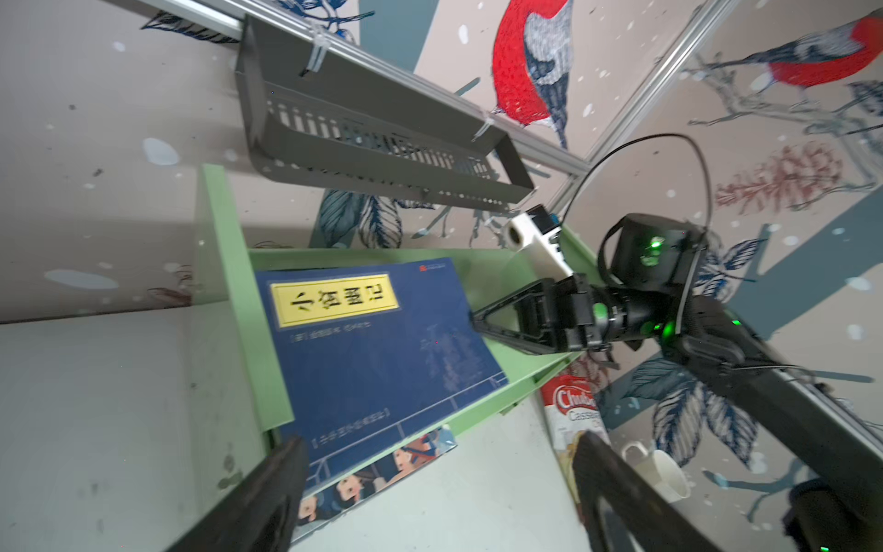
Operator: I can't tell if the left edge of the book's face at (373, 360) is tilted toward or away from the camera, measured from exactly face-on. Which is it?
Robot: Toward the camera.
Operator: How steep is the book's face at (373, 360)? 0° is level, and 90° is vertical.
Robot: 7°.
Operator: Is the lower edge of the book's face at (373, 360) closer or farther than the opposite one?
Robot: Closer.
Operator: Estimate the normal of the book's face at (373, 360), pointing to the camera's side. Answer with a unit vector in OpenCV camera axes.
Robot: [0.54, -0.59, -0.59]
